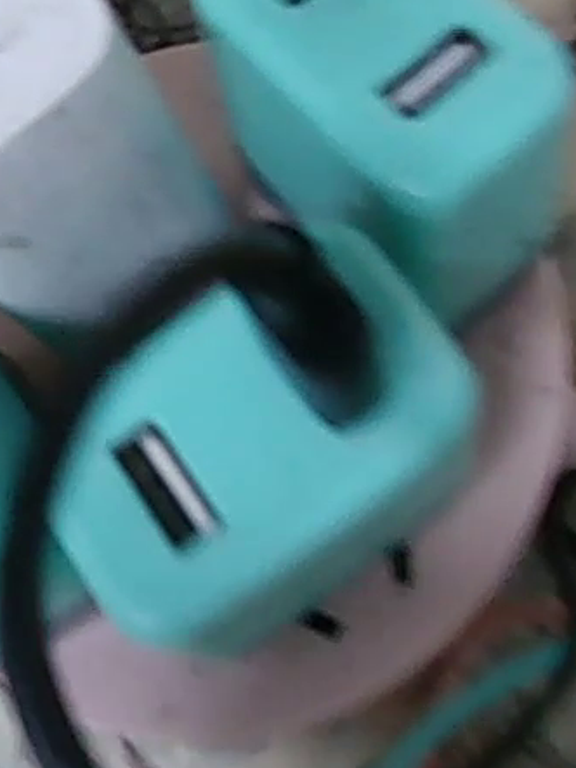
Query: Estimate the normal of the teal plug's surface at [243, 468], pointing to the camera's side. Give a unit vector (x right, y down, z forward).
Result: x=-0.09, y=-0.14, z=-0.99
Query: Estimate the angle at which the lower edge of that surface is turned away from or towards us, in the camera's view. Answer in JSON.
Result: {"direction": "towards", "degrees": 4}
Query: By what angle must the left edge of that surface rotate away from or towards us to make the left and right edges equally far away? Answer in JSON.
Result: {"turn": "towards", "degrees": 7}
